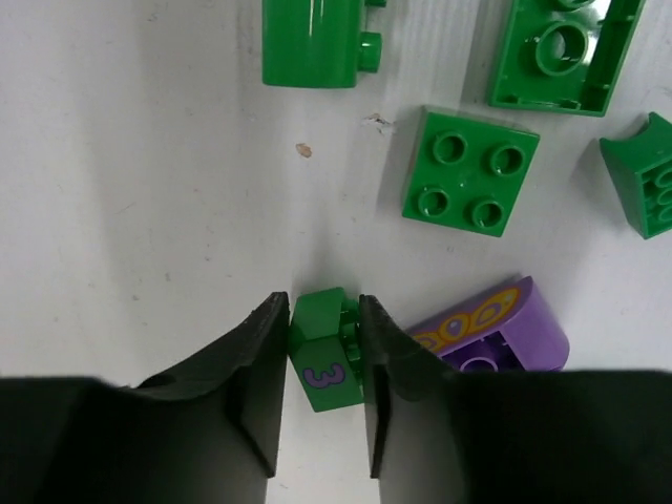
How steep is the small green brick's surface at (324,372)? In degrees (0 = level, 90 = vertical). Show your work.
Normal (right, down, forward): [-0.08, 0.47, -0.88]
Up: [-0.12, 0.44, -0.89]
Result: 3 degrees
